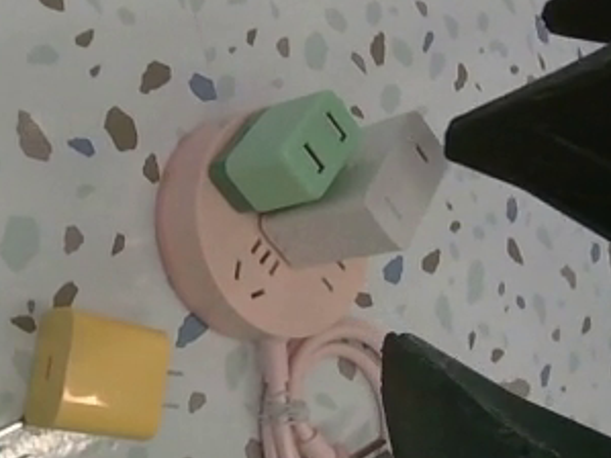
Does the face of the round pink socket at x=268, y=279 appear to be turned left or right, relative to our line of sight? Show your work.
Normal (right, down, forward): x=0.70, y=-0.10, z=-0.71
Result: Right

